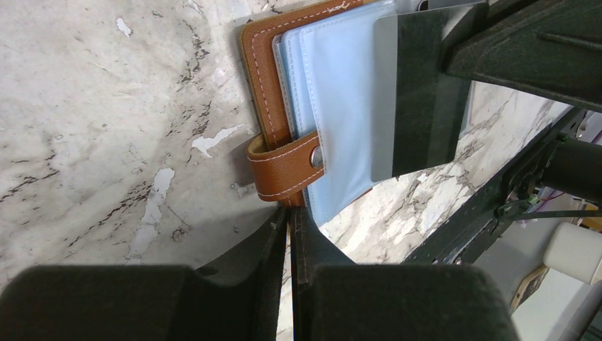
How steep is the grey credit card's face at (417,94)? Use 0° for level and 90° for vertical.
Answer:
20 deg
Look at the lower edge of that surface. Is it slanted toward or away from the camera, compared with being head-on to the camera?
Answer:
away from the camera
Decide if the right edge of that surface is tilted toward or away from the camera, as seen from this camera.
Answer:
away from the camera
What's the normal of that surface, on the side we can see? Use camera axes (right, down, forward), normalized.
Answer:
[0.27, 0.50, -0.82]
